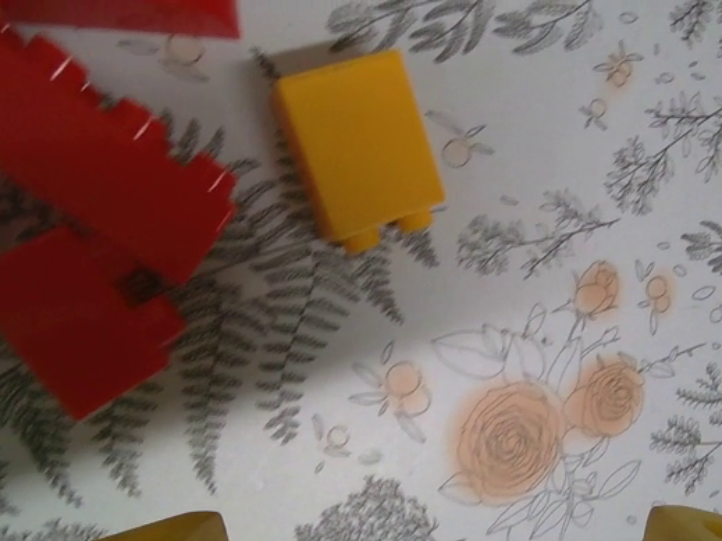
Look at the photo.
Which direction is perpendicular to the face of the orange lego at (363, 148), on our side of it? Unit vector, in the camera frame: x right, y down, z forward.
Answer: [0.25, 0.02, -0.97]
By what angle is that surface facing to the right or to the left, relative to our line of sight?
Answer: 15 degrees right
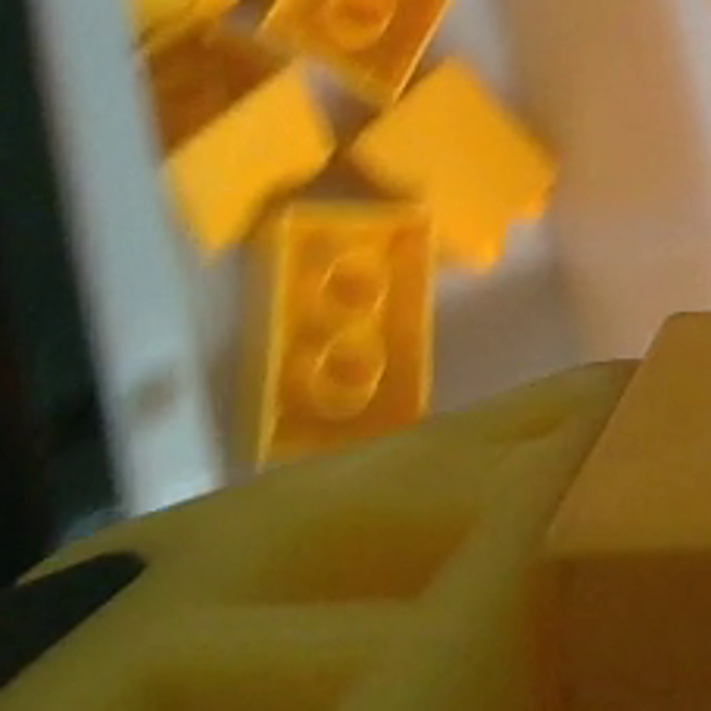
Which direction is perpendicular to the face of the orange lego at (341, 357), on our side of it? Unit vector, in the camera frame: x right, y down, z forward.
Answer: [0.07, 0.04, -1.00]
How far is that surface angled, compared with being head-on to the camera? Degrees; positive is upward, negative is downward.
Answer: -2
